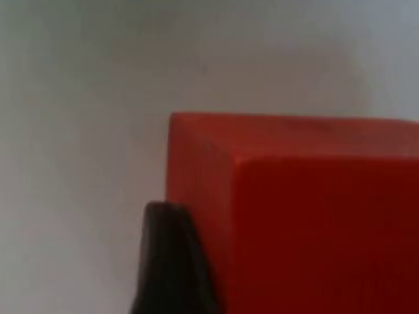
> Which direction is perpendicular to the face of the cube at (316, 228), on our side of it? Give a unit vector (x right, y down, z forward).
(0.27, 0.03, -0.96)
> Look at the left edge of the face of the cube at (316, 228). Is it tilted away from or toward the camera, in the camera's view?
toward the camera
